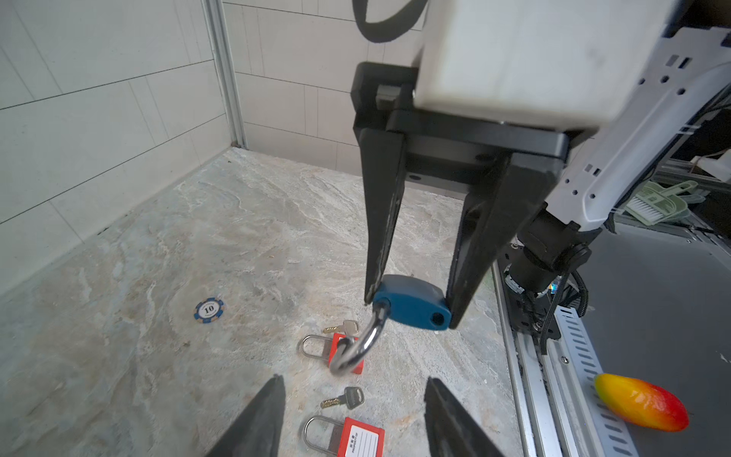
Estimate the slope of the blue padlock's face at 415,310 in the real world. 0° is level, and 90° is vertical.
63°

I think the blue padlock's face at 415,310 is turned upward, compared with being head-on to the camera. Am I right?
no

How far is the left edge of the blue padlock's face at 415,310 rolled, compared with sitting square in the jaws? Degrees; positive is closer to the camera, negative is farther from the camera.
-13

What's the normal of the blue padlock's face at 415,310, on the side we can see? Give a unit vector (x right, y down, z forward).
x=-0.16, y=0.18, z=-0.97

